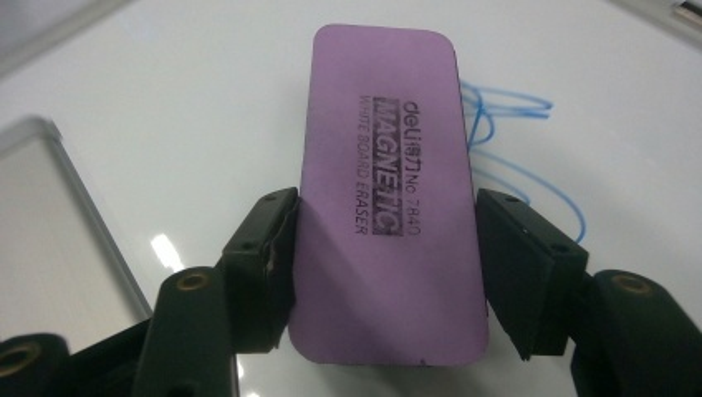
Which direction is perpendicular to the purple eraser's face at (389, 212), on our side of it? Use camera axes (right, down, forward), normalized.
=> [0.02, -0.33, -0.94]
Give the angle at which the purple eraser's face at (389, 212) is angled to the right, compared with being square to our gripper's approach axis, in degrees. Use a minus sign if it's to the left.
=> 1
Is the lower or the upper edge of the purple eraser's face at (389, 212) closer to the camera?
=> the lower edge
